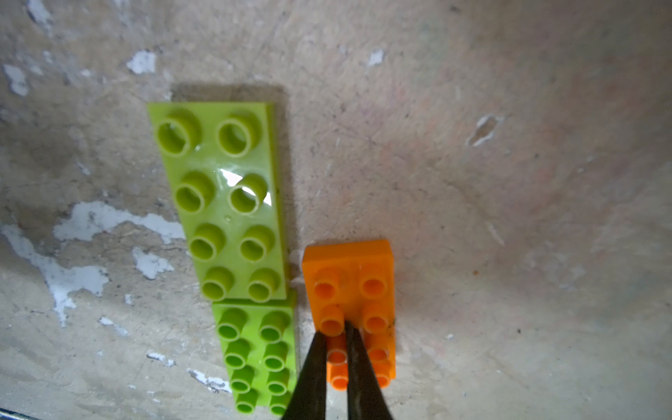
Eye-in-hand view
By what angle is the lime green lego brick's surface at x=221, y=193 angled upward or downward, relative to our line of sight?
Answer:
Down by 25 degrees.
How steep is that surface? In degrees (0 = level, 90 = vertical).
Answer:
0 degrees.
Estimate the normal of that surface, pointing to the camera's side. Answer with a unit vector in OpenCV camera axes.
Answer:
[-0.02, 0.43, -0.90]
